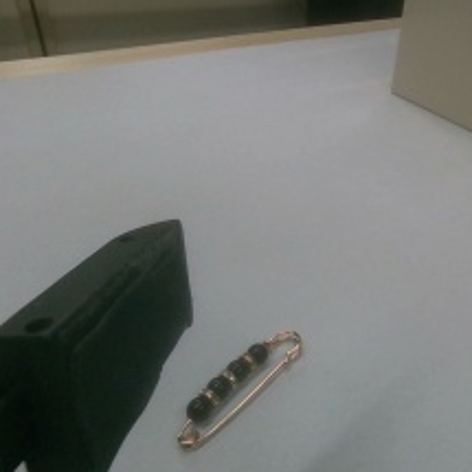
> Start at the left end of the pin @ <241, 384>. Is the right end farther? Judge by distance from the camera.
Yes
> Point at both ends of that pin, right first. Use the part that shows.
<299, 334> and <176, 440>
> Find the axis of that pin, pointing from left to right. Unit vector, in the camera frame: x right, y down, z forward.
x=0.73, y=-0.42, z=0.54
